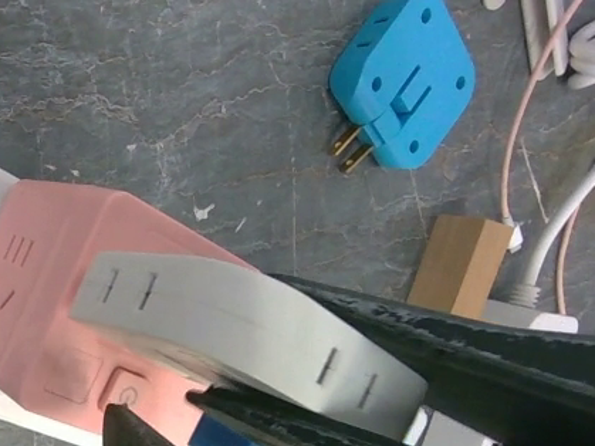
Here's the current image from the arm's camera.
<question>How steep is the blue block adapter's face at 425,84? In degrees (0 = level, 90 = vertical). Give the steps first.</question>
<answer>Normal (right, down, forward): (0.71, 0.16, -0.68)
Up: (0.72, 0.15, -0.68)
Result: 1°</answer>
